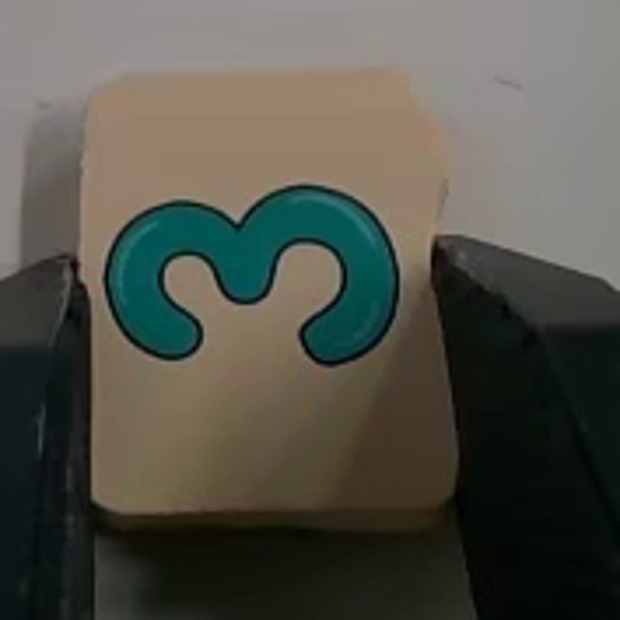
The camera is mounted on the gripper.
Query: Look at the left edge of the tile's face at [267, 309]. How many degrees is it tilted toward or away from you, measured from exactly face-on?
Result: toward me by 4°
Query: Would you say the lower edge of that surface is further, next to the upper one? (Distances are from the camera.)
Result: no
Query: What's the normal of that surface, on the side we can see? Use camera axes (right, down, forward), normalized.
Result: x=0.10, y=-0.32, z=-0.94
